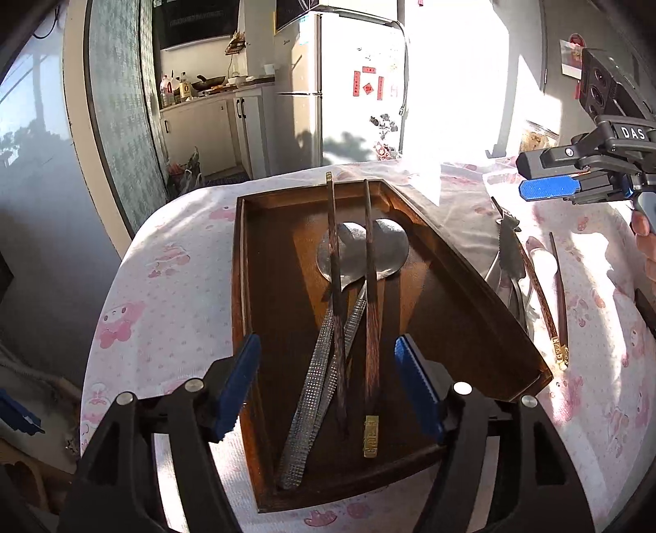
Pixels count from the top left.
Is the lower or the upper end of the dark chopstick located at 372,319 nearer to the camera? Lower.
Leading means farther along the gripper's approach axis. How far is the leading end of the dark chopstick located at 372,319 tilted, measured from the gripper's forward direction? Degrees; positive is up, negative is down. 37
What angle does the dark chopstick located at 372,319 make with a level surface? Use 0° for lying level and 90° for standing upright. 9 deg.
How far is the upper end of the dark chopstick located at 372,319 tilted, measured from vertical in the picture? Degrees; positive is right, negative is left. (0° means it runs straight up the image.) 0
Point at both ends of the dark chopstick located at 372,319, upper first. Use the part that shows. 366,179 and 368,457
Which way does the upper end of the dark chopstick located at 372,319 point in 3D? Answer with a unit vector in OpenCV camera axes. (0.08, -0.78, 0.63)
